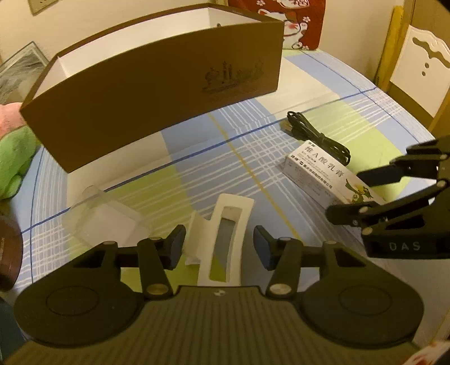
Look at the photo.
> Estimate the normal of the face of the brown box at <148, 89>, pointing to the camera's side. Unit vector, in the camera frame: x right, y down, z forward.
(0.46, 0.75, -0.47)
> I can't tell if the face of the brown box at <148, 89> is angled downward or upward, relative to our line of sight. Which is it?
Down.
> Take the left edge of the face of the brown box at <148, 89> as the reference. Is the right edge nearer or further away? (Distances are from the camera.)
Further away.
